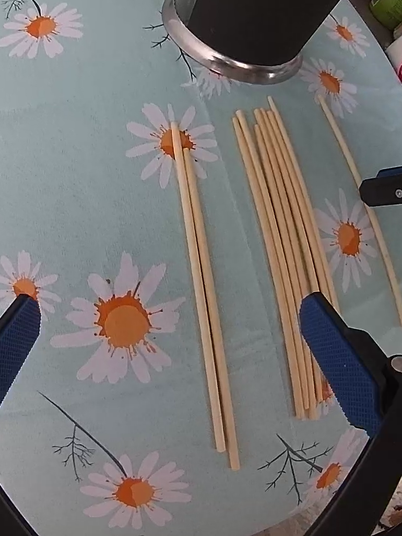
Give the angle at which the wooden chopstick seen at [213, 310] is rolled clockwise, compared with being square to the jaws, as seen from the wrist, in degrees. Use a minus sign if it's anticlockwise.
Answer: -10
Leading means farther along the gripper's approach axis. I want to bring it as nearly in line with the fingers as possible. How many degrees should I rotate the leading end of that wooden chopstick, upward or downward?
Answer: turn it 61 degrees down
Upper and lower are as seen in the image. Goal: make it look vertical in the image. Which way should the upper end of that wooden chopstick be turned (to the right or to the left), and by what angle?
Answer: turn it 9 degrees right
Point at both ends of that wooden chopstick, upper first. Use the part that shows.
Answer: [186, 147] and [235, 470]
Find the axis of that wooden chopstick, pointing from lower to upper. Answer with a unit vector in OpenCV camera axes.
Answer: (-0.16, -0.99, 0.04)
